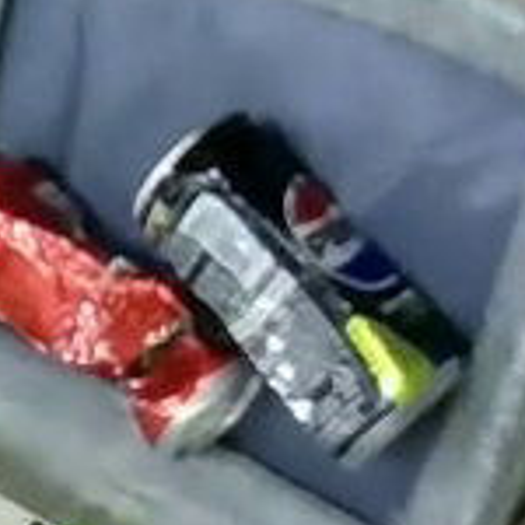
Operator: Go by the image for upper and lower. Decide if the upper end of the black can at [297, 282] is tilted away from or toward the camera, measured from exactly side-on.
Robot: Away from the camera
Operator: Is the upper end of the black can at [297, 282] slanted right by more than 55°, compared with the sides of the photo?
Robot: No
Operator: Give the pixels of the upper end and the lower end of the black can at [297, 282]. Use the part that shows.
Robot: [177, 144] and [412, 424]
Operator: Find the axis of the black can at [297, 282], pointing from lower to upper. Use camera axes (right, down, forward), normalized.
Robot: (-0.65, -0.73, 0.22)
